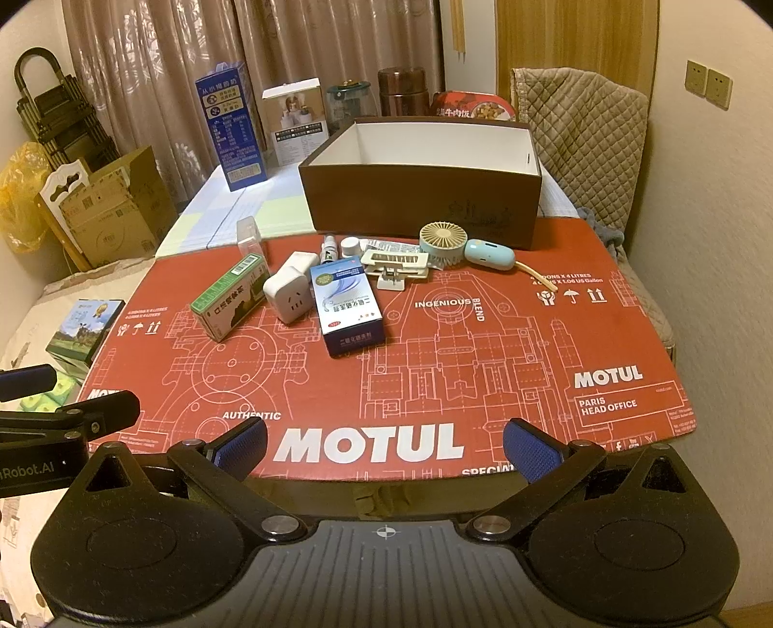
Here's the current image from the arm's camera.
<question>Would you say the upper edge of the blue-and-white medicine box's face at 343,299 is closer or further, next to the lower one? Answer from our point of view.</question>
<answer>Further.</answer>
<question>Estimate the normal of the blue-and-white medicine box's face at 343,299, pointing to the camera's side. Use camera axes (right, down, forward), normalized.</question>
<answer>x=-0.10, y=-0.69, z=-0.72</answer>
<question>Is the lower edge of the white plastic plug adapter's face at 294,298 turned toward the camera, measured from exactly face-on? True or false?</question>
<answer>False.</answer>
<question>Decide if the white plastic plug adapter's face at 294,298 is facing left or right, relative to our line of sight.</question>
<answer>Right.</answer>
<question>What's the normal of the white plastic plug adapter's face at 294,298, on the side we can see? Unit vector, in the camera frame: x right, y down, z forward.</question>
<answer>x=0.68, y=0.48, z=-0.55</answer>
